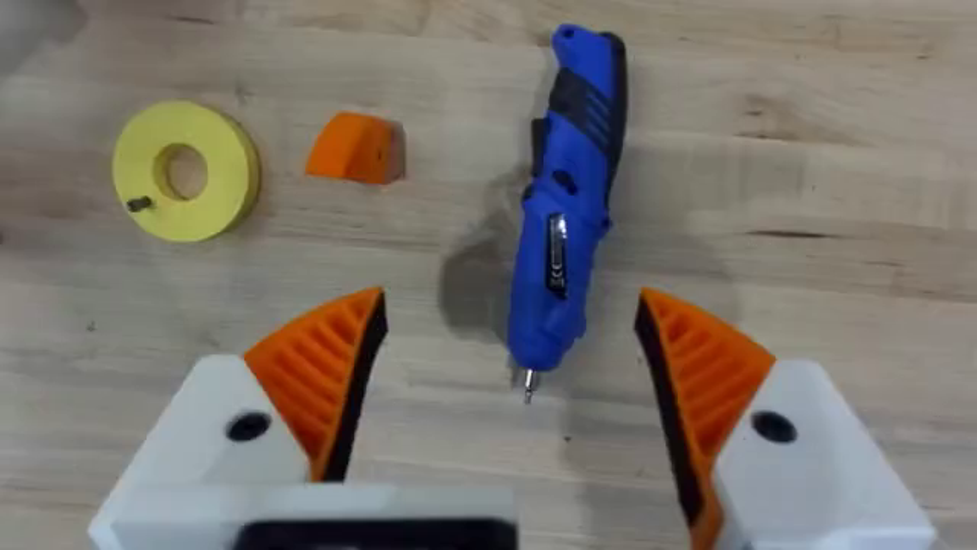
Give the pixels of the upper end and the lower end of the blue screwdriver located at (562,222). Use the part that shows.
(602,29) and (524,402)

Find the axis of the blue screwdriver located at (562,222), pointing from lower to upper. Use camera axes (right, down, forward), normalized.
(0.20, -0.98, -0.08)

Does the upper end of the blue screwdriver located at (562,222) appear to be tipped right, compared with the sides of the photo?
yep

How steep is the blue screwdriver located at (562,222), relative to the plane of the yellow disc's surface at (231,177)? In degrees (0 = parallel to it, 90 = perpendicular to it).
4°

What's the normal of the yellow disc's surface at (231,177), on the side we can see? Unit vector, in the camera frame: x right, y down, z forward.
(-0.06, 0.14, -0.99)

